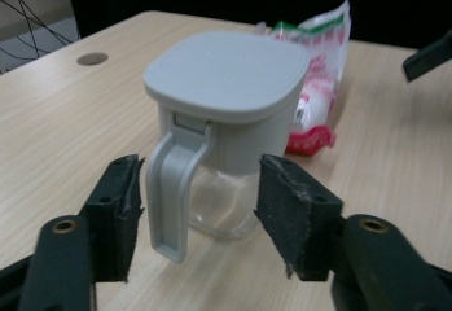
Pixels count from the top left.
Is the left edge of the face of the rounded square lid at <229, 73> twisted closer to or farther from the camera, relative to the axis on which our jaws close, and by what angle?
Farther by 2°.

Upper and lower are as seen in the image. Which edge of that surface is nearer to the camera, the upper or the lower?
Lower.

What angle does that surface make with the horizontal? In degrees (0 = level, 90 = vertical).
1°.

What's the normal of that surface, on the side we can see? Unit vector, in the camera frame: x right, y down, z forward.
[0.08, -0.73, -0.68]

